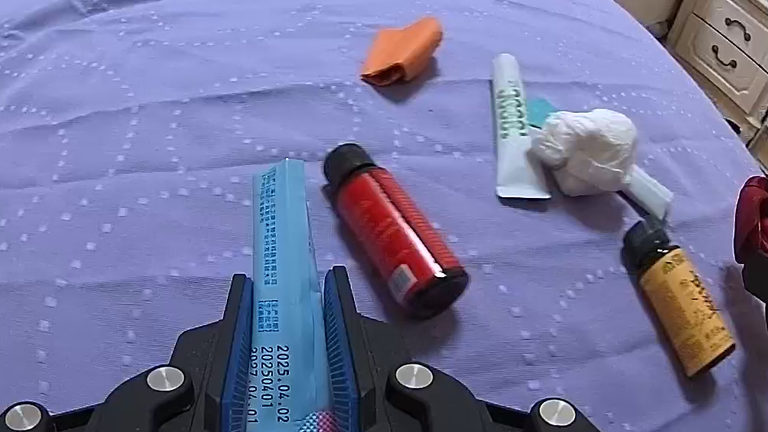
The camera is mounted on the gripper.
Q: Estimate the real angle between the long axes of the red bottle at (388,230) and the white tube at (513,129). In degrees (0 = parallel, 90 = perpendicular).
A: 35 deg.
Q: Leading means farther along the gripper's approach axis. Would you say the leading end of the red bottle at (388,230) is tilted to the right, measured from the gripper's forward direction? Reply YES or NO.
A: NO
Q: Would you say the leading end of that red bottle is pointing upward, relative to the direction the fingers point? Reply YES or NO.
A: YES
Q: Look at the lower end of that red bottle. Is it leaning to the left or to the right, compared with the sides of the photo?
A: Right.
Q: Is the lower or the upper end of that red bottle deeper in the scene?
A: Upper.
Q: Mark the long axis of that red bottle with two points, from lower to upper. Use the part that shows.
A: (443,311) and (332,149)
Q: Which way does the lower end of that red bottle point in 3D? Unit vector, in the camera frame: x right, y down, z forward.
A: (0.47, 0.68, -0.57)
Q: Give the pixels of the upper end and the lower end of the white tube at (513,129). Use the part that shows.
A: (502,54) and (521,204)
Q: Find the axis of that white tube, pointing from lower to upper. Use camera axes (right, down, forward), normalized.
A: (0.09, -0.86, 0.50)
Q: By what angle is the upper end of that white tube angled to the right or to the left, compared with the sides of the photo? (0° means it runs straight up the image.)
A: Left by 7 deg.
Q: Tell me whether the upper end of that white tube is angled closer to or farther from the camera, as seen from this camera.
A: Farther.
